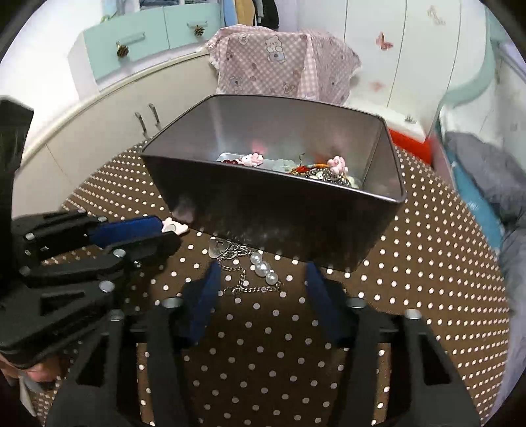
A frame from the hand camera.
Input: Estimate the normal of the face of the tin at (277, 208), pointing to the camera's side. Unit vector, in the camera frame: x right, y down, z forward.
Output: x=-0.35, y=0.74, z=-0.58
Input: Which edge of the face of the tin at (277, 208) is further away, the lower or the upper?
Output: lower
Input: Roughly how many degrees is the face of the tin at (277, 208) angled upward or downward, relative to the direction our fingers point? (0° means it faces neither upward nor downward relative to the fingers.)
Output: down by 38°
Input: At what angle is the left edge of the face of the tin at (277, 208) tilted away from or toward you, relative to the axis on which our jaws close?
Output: away by 20°
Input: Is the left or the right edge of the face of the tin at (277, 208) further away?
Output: left
